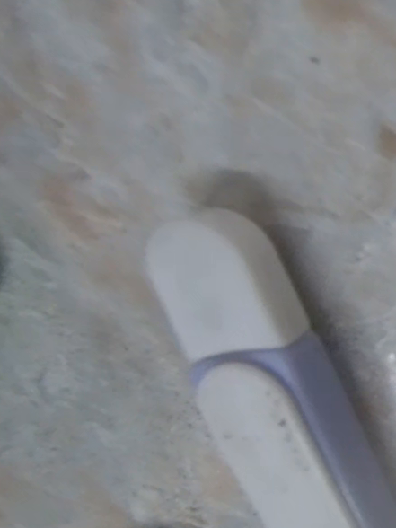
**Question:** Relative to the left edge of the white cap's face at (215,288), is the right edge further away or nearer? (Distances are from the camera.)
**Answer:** nearer

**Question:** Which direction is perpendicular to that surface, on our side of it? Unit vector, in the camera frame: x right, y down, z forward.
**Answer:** [-0.70, 0.26, -0.67]

